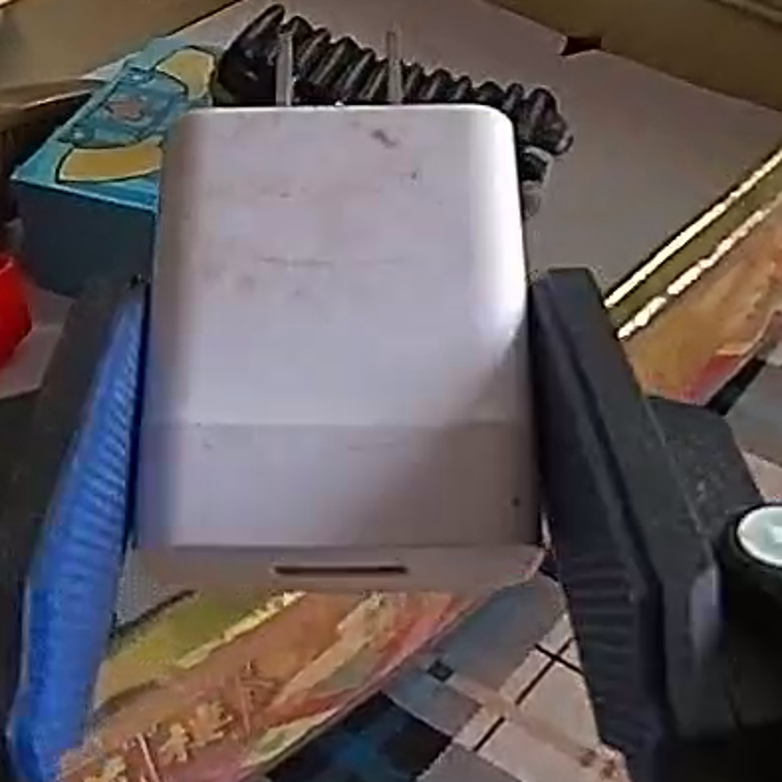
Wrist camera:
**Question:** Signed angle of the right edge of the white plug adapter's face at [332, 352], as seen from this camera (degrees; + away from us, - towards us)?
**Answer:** 1

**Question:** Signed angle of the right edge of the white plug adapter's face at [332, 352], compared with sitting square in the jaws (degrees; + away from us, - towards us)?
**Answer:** 0

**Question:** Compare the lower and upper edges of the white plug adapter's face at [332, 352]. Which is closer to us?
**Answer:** the lower edge

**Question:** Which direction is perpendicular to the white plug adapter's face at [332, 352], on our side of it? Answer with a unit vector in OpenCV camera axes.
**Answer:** [0.05, -0.34, -0.94]

